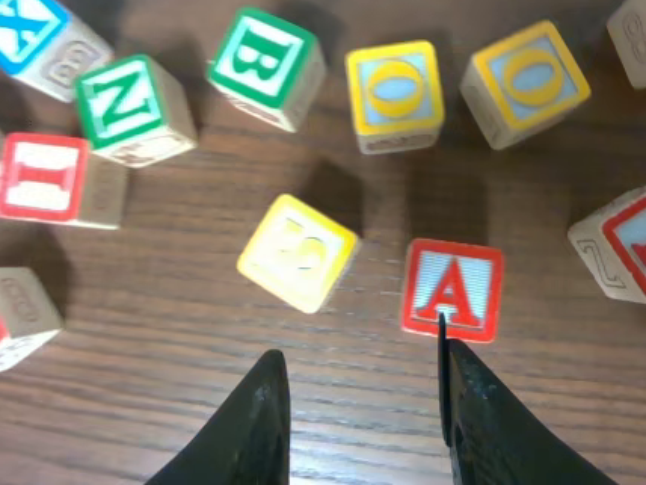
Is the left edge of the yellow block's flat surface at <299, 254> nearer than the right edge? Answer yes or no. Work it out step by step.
Normal (right, down, forward): x=-0.17, y=-0.04, z=-0.98
Result: No.

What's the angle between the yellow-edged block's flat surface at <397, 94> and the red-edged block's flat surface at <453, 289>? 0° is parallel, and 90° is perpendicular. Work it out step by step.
Normal (right, down, forward): x=-0.12, y=-0.03, z=-0.99
Other normal: x=-0.10, y=-0.04, z=-0.99
Result: 1 deg.

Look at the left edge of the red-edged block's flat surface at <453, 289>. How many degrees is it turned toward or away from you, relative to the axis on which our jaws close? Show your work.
Normal (right, down, forward): x=-0.10, y=-0.04, z=-0.99
Line between the fingertips: x=1.00, y=0.01, z=-0.06
Result: Away from me by 2 deg.

